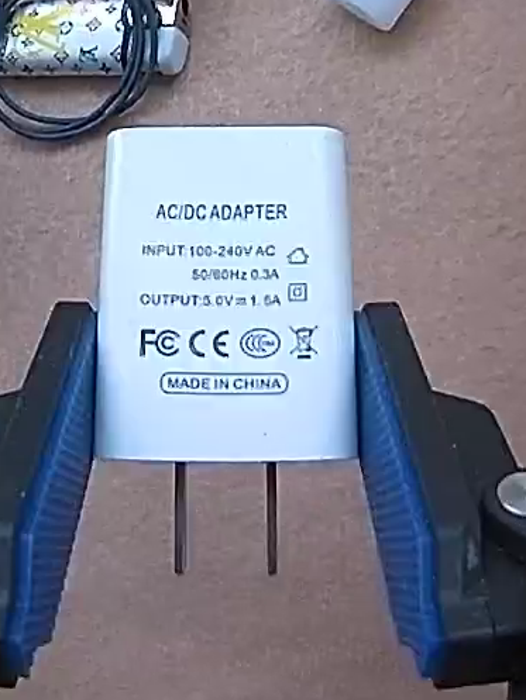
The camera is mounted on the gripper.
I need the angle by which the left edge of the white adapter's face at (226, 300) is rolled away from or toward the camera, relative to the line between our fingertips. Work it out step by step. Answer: Normal (right, down, forward): [0.00, -0.07, -1.00]
Line between the fingertips: [1.00, 0.00, 0.05]
Result: Away from the camera by 3°.
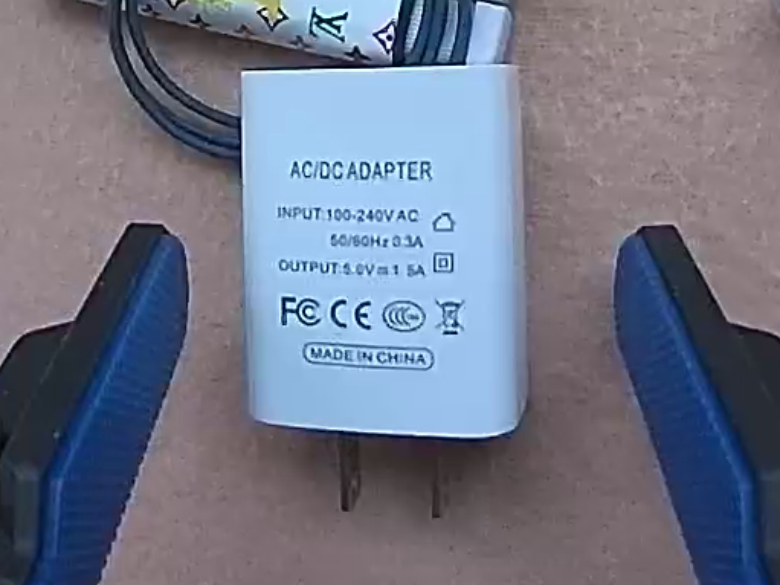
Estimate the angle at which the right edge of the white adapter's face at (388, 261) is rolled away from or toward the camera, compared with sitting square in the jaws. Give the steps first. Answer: Normal (right, down, forward): [-0.24, 0.15, -0.96]
Line between the fingertips: [1.00, 0.00, 0.00]
Result: Toward the camera by 13°.
